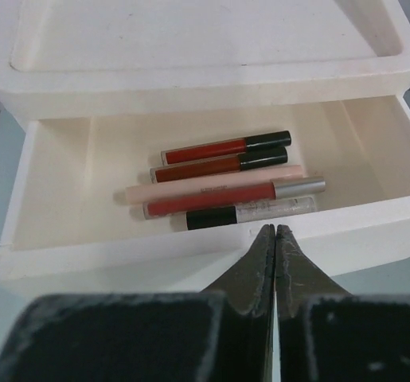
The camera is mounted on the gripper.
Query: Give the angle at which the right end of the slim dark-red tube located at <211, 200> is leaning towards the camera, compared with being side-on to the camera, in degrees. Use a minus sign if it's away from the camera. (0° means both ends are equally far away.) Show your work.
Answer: Ends: right <274, 189>; left <144, 210>
Axis, left to right (right, down, forward): [0.99, -0.16, -0.02]
Result: 0
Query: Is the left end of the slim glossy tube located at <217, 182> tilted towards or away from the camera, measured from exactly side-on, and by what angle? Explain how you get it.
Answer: Ends: left <125, 196>; right <302, 169>
Axis, right to left (right, down, forward): [-0.99, 0.16, 0.01]
Result: 2 degrees towards.
